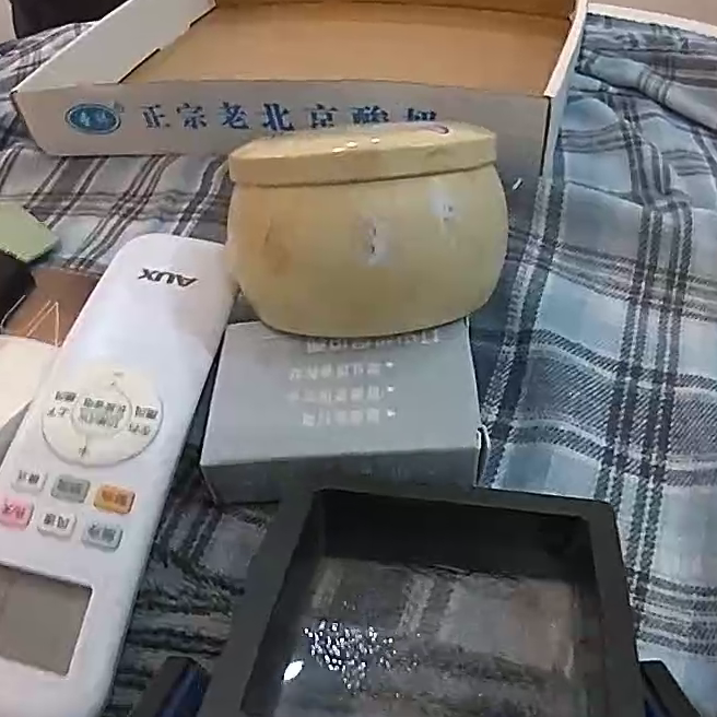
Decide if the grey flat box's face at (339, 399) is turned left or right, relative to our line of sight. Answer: Left
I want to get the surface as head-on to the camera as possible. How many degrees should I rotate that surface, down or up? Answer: Turn it down by 37°
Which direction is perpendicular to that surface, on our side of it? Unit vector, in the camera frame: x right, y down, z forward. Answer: x=-0.12, y=-0.65, z=-0.75
